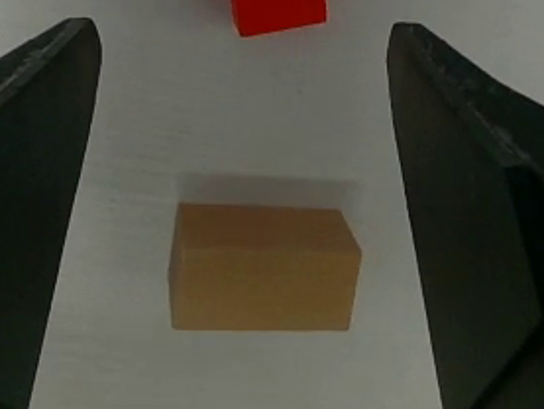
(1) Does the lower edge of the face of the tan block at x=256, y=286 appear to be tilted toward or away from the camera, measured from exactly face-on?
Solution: Away from the camera.
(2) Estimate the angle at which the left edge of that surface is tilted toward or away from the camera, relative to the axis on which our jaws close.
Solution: 9 degrees toward the camera.
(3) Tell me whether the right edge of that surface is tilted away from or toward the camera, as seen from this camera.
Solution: Away from the camera.
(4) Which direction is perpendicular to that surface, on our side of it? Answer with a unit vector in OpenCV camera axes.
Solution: (0.15, 0.53, -0.84)
